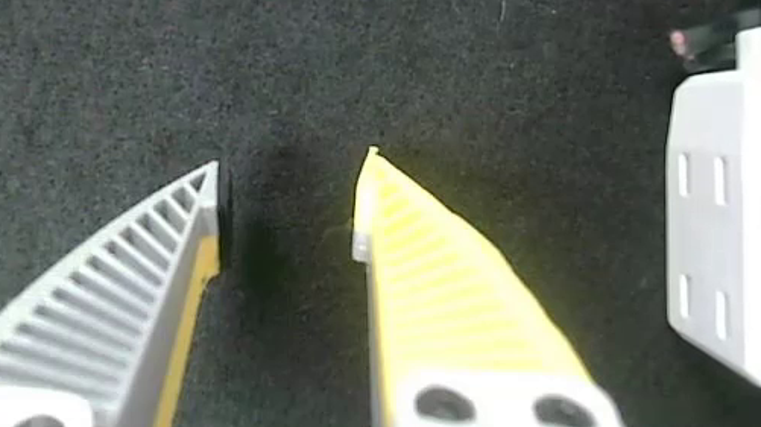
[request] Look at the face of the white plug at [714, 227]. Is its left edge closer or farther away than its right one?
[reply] Farther away.
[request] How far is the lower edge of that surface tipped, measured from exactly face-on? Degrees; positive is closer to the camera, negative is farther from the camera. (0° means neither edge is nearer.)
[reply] 3
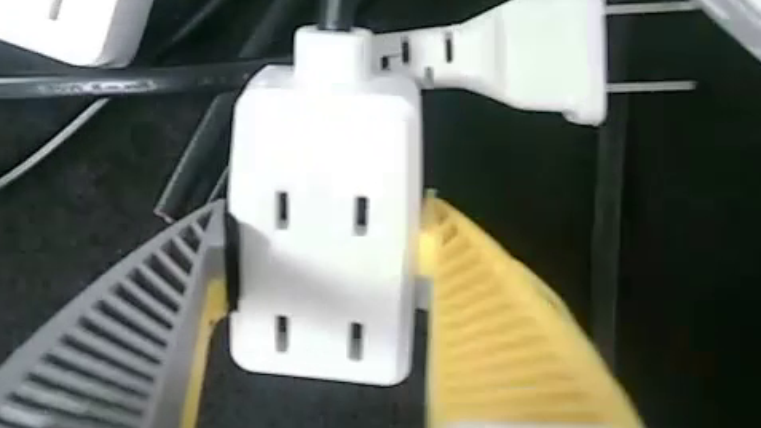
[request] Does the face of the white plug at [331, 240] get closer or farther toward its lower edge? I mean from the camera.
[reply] Farther.
